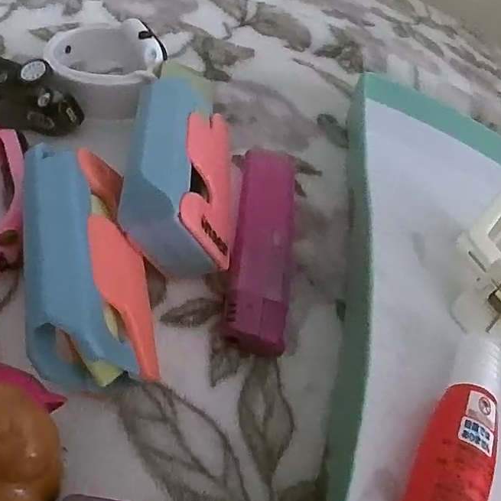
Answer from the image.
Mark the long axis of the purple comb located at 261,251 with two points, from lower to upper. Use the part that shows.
250,353 and 266,149

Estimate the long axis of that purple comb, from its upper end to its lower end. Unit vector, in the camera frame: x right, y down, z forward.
(-0.09, 0.78, -0.62)

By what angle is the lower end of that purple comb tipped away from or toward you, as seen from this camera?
toward by 40 deg

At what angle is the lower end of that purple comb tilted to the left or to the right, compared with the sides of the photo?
left by 4 deg

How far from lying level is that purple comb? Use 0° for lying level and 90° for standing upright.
2 deg

